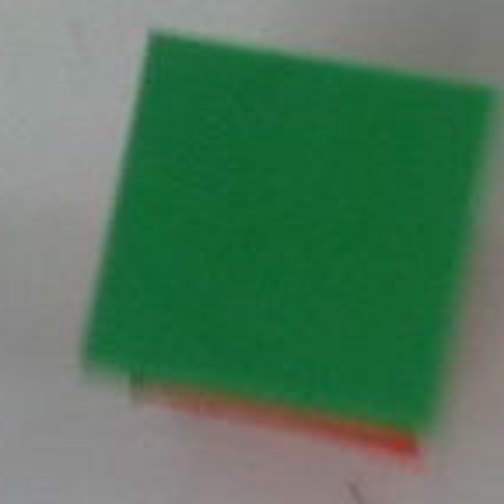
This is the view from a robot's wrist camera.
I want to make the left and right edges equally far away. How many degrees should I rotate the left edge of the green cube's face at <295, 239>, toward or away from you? Turn it 3° toward me.
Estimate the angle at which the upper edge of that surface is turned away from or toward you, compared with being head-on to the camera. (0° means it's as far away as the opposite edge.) 5° away.
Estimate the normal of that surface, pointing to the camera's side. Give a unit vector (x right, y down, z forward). [-0.08, -0.07, -0.99]
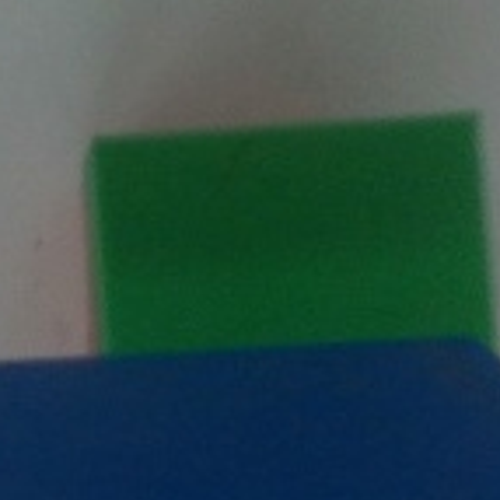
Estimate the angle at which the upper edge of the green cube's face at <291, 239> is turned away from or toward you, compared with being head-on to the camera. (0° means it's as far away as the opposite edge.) 1° away.
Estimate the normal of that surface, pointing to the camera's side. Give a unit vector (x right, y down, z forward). [0.12, -0.02, -0.99]
